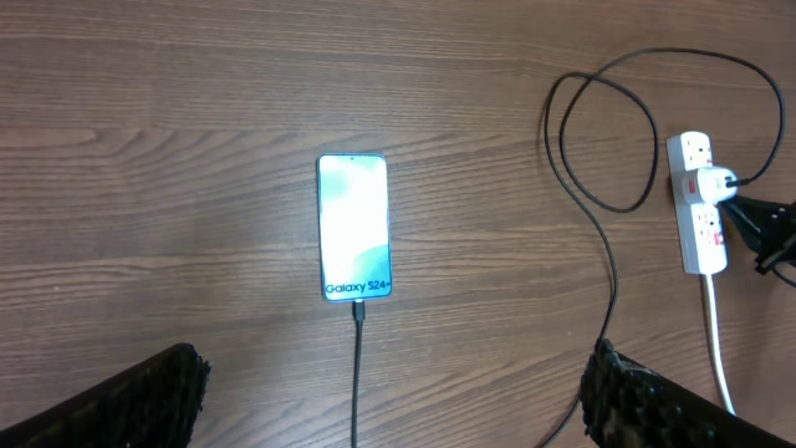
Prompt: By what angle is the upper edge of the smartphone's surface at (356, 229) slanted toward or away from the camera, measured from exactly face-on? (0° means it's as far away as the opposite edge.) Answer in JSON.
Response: {"direction": "away", "degrees": 4}

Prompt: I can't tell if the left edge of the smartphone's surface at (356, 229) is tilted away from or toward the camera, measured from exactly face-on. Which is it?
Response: Toward.

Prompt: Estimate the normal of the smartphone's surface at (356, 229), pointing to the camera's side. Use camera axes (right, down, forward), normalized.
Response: [0.27, -0.08, -0.96]

